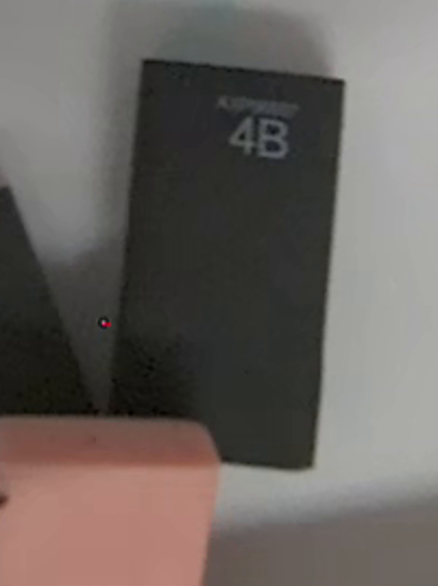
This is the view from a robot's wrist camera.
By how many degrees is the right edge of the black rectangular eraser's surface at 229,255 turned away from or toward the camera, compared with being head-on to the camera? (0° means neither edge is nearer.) 5° away
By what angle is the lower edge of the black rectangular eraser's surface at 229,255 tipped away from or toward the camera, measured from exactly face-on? 7° away
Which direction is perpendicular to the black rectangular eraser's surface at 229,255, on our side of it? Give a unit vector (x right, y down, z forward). x=0.08, y=0.14, z=-0.99
